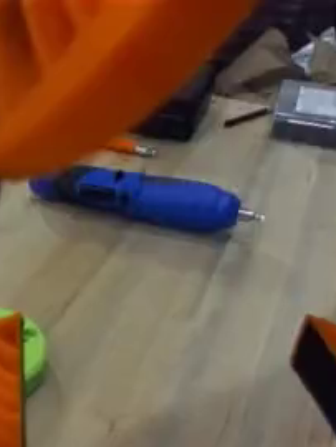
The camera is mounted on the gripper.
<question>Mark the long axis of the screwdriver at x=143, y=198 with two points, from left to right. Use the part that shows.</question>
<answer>x=31, y=178 and x=263, y=219</answer>
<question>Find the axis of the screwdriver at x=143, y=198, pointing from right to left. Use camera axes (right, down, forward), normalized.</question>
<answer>(-0.97, -0.20, 0.14)</answer>
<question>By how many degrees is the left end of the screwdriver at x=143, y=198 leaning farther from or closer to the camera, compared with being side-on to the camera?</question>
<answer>farther from the camera by 11°</answer>
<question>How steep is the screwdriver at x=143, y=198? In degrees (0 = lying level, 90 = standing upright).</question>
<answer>2°</answer>
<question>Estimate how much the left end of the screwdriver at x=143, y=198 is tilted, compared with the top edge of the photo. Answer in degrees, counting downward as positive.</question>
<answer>-10</answer>
